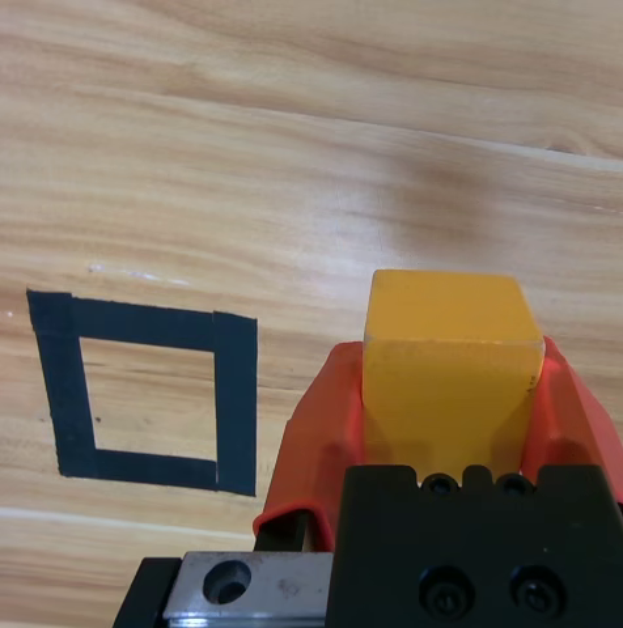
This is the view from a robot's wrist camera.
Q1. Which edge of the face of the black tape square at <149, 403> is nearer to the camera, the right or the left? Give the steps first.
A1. Normal (right, down, forward): [-0.20, 0.38, -0.90]
Result: the right edge

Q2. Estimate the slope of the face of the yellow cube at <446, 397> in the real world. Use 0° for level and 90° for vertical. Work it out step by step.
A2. Normal (right, down, forward): [-0.15, 0.43, -0.89]
Up: [-0.20, 0.38, -0.90]
Result: 4 degrees

